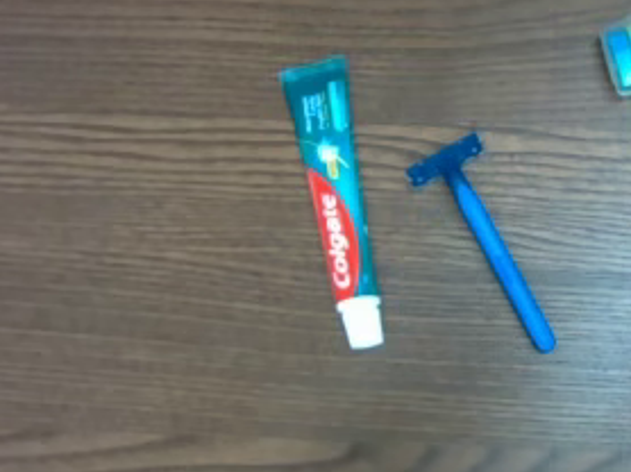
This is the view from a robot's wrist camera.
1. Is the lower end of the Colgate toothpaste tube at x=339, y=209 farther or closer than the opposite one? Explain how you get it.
Ends: lower x=368, y=347; upper x=308, y=60
Axis, upper to lower (right, down, forward): [0.17, 0.93, -0.32]
Result: Closer
